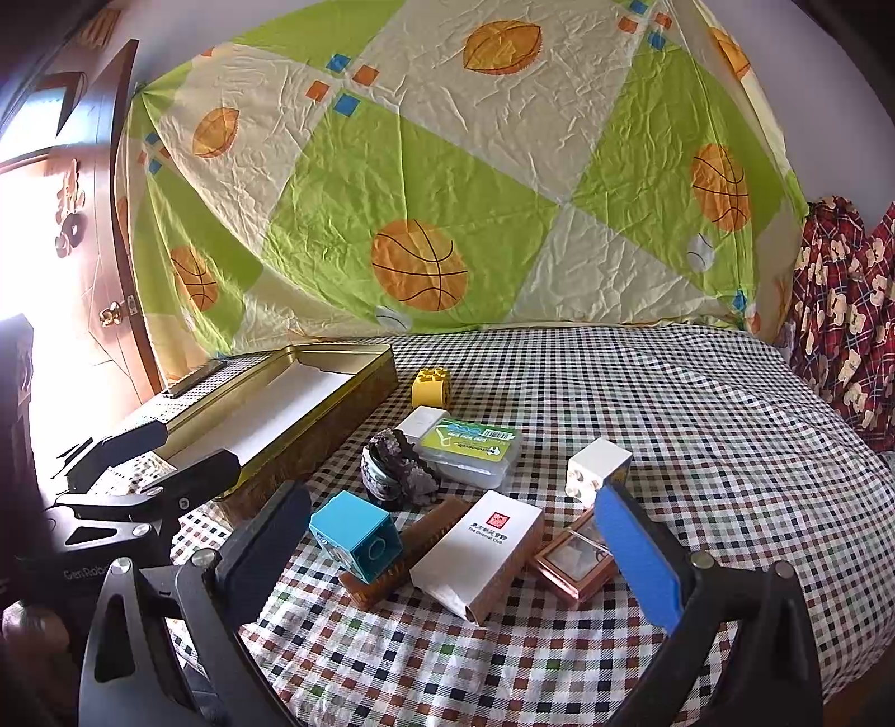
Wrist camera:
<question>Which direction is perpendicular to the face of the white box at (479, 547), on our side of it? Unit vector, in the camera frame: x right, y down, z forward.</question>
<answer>(-0.15, -0.91, -0.38)</answer>
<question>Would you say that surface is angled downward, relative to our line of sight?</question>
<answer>no</answer>
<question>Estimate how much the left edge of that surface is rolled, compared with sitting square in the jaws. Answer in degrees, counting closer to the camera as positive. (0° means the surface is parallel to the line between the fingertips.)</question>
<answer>-8</answer>
